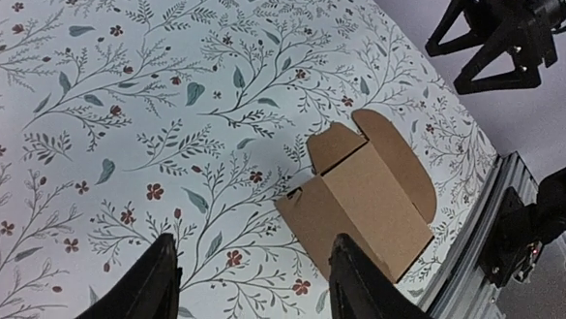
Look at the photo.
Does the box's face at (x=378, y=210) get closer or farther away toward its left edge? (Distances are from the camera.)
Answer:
Closer.
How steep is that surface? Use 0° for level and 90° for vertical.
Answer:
5°.
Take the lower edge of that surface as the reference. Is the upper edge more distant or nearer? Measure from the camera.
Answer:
More distant.
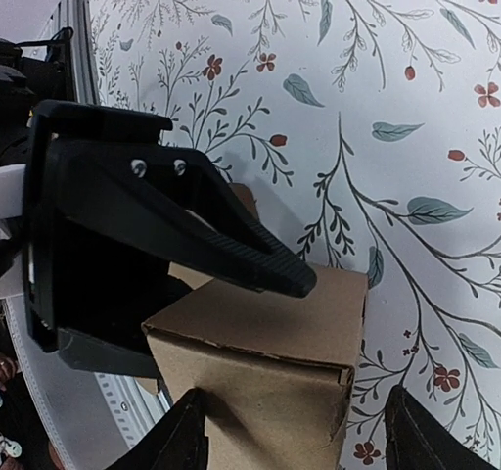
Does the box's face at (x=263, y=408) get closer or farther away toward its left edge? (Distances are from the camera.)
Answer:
Farther away.
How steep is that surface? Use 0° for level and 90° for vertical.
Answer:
19°.
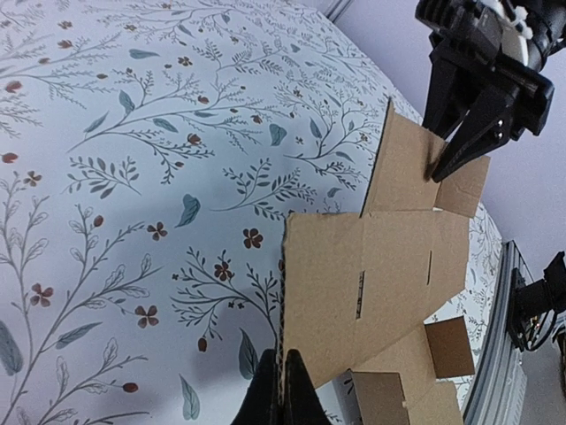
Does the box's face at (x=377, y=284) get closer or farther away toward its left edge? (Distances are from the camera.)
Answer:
Closer.
